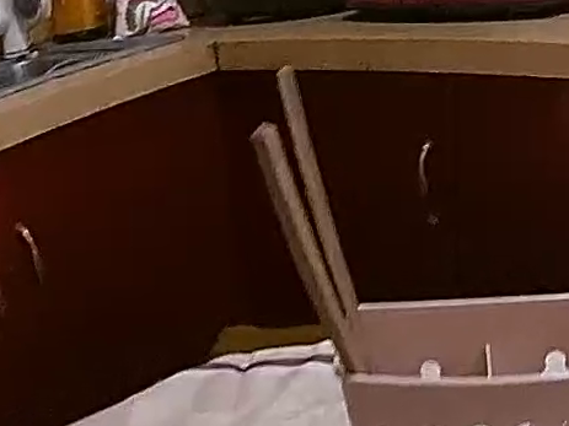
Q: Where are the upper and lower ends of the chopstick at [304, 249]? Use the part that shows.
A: [260, 124] and [355, 370]
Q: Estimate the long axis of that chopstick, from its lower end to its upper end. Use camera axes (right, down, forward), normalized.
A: [-0.31, -0.78, -0.55]
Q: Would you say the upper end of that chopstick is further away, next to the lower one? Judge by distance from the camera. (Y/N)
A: N
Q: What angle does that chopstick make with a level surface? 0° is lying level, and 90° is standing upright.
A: 72 deg
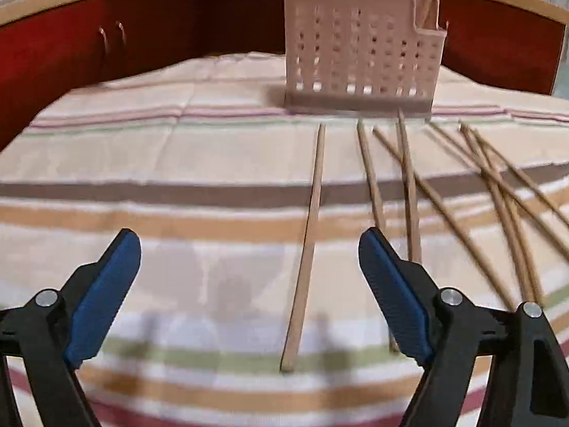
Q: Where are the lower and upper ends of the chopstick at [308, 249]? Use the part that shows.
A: [286, 373] and [322, 123]
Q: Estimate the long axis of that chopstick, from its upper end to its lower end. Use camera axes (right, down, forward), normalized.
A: [-0.15, 0.70, -0.70]
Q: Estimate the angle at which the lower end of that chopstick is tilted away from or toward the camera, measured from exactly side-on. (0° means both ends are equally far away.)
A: 47 deg toward
